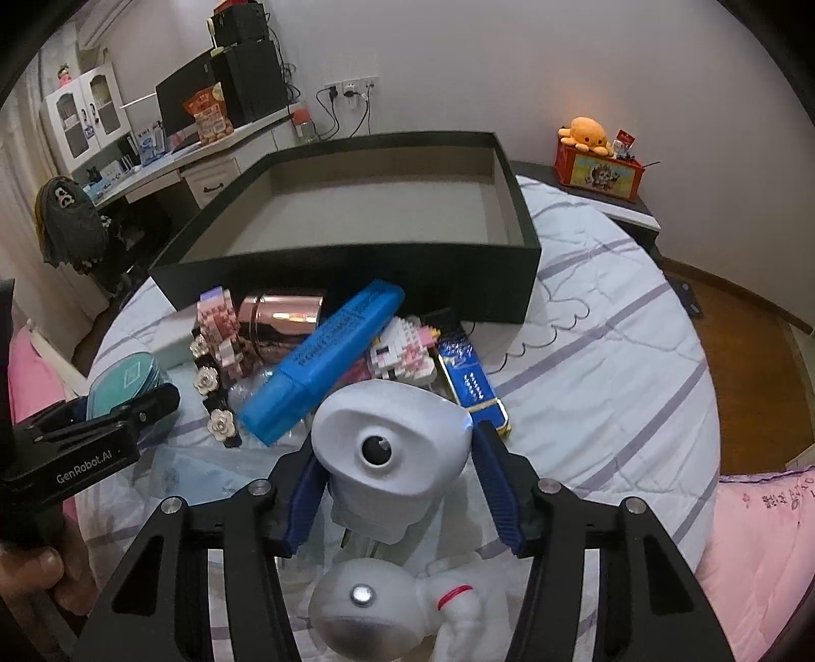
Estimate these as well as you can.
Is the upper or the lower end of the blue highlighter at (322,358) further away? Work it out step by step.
Ends: lower (251,435); upper (397,284)
Axis, upper to lower (right, down, forward): (-0.53, 0.62, -0.58)
Result: the upper end
